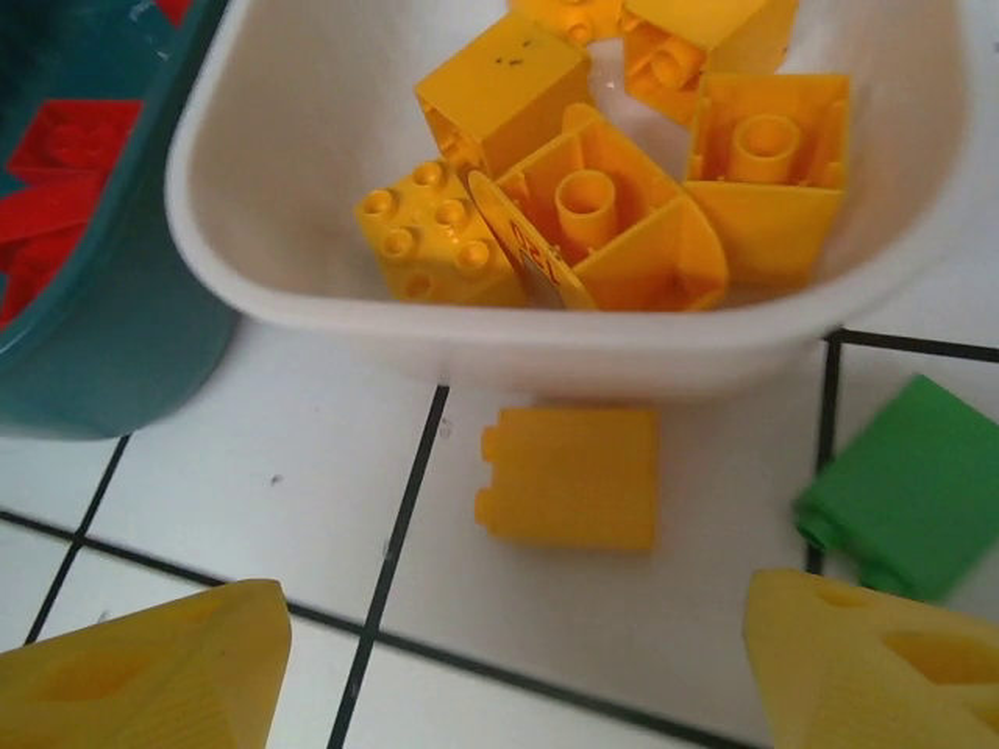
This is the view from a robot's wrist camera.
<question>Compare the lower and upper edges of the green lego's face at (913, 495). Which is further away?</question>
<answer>upper</answer>
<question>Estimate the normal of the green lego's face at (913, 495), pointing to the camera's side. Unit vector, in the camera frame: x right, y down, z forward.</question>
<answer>(-0.22, -0.39, -0.89)</answer>
